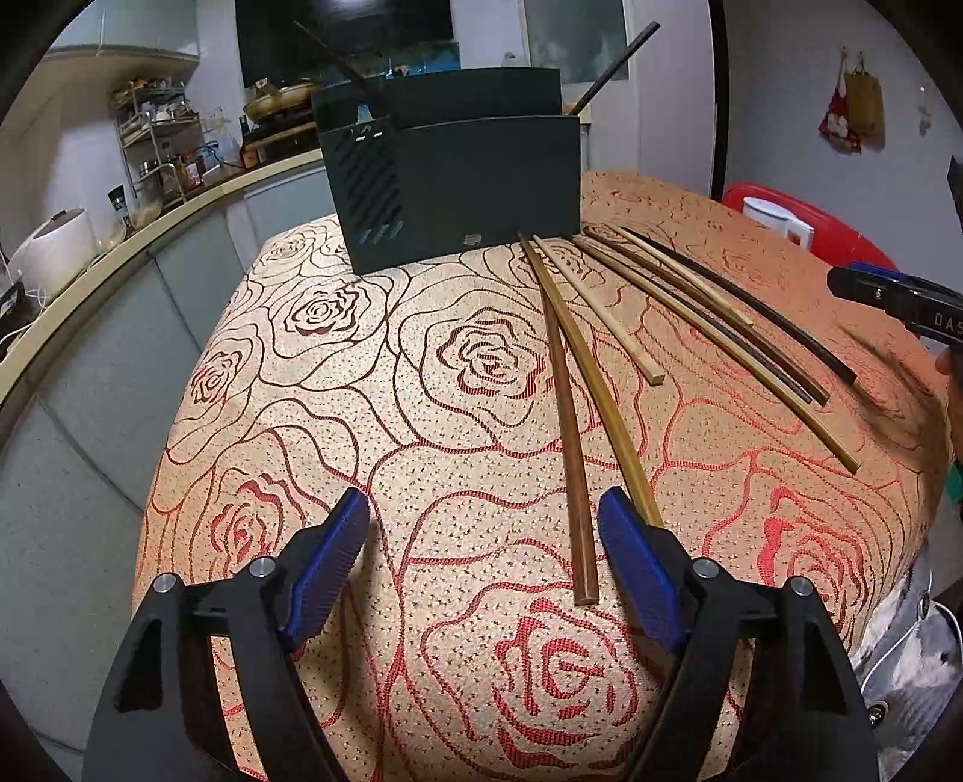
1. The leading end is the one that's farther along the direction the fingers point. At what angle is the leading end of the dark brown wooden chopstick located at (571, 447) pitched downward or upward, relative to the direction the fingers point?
upward by 29°
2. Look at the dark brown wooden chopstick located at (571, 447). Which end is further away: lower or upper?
the upper end
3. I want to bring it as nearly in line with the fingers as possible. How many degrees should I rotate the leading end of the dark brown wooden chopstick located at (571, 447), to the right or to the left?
turn it to the left by 3°
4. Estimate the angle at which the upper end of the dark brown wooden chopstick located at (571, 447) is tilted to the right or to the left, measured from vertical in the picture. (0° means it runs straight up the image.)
to the left by 8°
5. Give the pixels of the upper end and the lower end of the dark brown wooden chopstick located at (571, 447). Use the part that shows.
(544, 290) and (587, 605)
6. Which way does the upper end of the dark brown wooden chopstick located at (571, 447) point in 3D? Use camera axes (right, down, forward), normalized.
[0.05, -0.69, 0.73]
